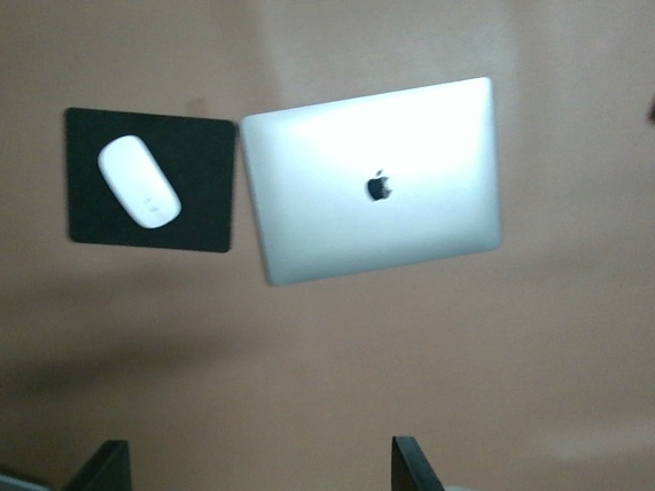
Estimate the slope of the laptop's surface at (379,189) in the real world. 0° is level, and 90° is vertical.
0°

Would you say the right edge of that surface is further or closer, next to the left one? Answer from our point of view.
further

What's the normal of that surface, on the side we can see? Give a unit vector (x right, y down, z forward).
[0.12, 0.15, -0.98]

